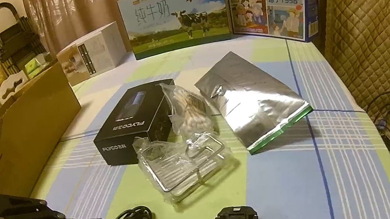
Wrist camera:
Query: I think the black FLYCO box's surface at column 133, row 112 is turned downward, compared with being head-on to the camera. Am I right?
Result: no
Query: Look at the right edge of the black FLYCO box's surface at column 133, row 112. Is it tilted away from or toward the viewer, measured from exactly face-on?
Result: toward the viewer
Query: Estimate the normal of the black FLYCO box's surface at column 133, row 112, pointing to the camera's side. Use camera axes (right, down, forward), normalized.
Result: x=-0.25, y=-0.81, z=-0.53
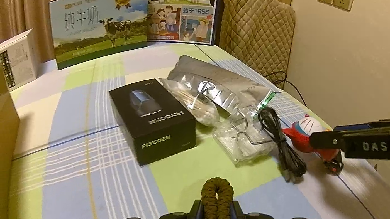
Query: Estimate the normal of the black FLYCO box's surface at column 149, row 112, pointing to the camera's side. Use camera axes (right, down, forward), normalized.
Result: x=0.05, y=-0.83, z=-0.56
